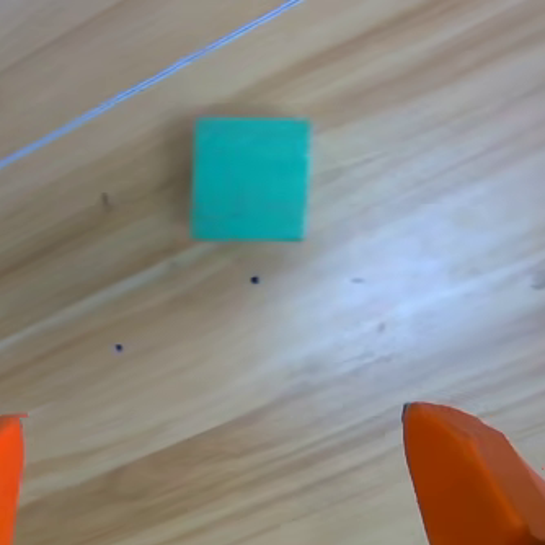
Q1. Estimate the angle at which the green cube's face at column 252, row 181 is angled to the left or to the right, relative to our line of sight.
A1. right by 1 degree

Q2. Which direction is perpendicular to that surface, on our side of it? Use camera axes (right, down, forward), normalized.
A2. x=0.05, y=0.13, z=-0.99

